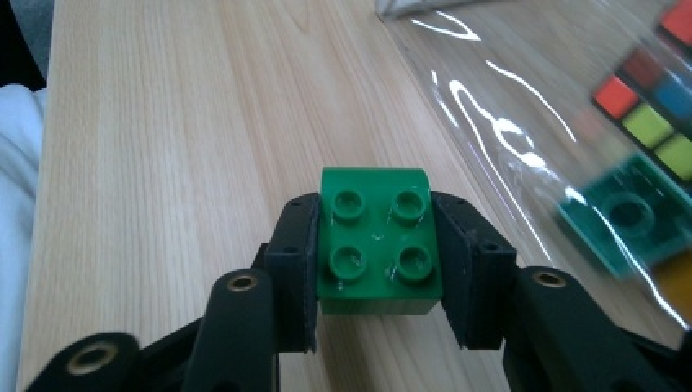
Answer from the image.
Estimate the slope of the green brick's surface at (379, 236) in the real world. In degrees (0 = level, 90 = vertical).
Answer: 2°
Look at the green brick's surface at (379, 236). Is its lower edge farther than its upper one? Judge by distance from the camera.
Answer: no
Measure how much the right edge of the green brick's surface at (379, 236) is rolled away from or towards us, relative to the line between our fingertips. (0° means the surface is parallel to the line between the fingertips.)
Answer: 0°
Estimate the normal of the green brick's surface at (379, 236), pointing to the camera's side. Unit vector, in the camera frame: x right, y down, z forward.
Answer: [0.02, -0.46, -0.89]
